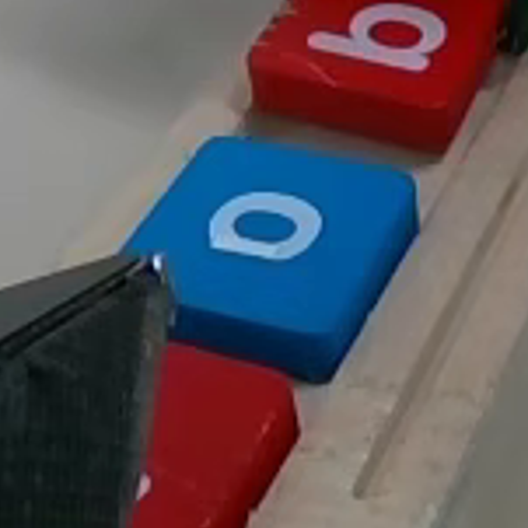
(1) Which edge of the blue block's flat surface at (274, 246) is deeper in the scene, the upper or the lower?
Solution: The upper edge
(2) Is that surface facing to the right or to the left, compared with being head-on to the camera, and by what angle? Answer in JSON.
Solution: {"direction": "left", "degrees": 7}
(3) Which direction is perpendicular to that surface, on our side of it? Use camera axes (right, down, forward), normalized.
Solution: x=-0.09, y=-0.73, z=-0.68
